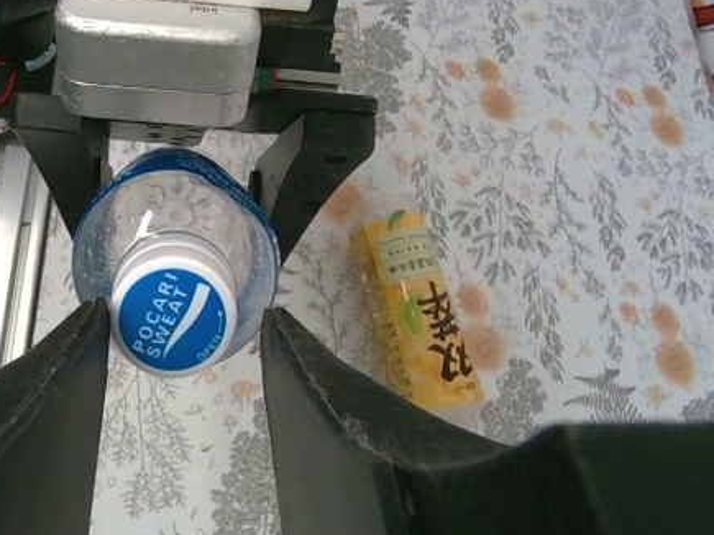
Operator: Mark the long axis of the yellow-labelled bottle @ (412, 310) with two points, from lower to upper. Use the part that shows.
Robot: (452, 428) and (375, 200)
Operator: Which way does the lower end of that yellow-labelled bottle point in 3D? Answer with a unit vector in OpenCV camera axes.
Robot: (0.29, 0.93, -0.21)
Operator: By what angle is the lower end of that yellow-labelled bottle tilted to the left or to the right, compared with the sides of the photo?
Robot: Right by 19 degrees.
